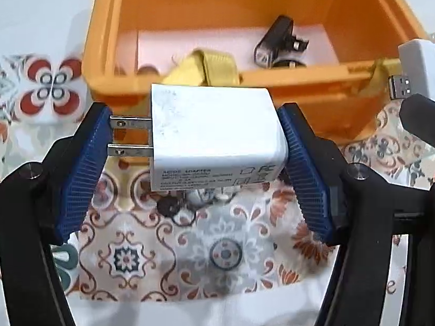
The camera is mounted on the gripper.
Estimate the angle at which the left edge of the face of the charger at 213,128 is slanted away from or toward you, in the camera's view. 7° toward me
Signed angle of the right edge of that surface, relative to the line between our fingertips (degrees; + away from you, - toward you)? 2
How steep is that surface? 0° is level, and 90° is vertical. 2°
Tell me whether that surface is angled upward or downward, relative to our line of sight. upward
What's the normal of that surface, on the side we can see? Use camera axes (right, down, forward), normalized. x=0.12, y=-0.29, z=-0.95
